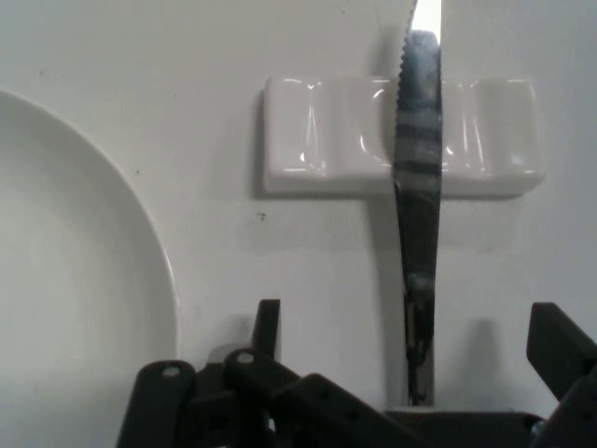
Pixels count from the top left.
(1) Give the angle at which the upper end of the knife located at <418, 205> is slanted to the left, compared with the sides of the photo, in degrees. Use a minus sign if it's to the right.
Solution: 0
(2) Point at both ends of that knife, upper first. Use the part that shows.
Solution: <419, 0> and <418, 405>
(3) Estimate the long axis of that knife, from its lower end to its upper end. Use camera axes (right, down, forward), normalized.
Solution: [0.00, -1.00, -0.02]
